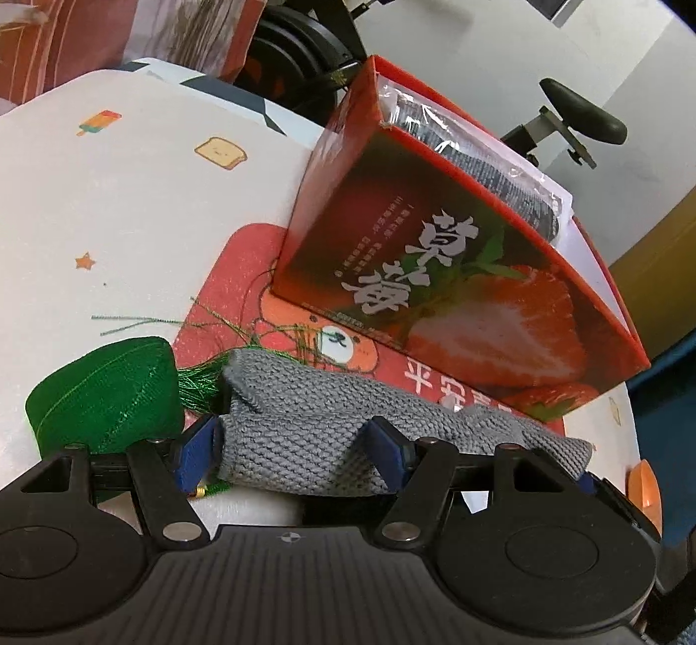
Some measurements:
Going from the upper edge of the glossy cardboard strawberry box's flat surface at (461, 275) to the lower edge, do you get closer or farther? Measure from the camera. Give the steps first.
Normal (right, down, forward): (-0.09, 0.75, -0.65)
Result: farther
